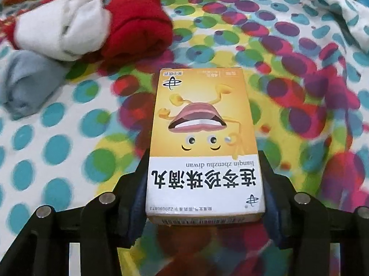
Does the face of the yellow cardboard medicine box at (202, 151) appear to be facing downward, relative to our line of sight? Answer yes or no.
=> no
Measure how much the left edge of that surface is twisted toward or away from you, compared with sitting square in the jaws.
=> away by 1 deg
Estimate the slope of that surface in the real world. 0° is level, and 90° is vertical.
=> 2 deg
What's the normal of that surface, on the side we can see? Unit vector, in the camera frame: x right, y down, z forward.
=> x=-0.09, y=-0.47, z=-0.88
